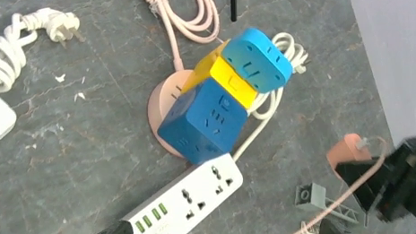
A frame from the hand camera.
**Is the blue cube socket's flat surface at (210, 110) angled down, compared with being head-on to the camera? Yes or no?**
no

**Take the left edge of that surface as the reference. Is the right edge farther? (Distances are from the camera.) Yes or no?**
yes

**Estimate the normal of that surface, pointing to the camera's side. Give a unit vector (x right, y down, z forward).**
(0.55, -0.30, -0.78)

